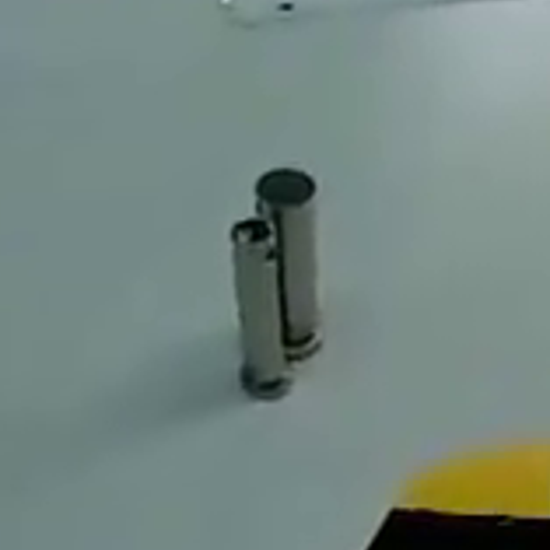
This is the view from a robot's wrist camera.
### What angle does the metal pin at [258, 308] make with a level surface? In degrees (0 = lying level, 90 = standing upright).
90°

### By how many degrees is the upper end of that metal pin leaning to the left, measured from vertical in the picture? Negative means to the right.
5

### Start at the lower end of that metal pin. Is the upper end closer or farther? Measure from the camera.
closer

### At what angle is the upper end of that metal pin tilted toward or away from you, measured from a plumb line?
0°

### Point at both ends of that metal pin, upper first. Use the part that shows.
[252, 218] and [268, 398]

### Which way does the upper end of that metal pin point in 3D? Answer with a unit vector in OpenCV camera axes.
[-0.02, -0.74, -0.68]

